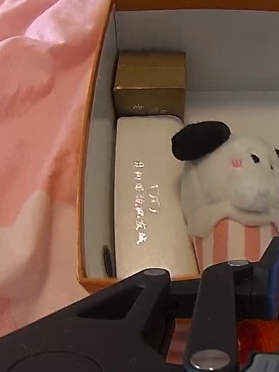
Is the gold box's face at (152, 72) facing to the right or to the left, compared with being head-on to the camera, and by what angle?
1 degree left
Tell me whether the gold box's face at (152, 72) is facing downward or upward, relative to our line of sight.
up
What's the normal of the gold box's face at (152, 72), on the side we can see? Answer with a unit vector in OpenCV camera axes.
[-0.08, -0.48, -0.87]
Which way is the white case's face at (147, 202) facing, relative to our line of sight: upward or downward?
up
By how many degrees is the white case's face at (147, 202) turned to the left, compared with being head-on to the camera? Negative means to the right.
6
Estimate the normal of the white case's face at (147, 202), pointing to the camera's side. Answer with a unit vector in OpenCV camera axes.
[-0.11, -0.50, -0.86]
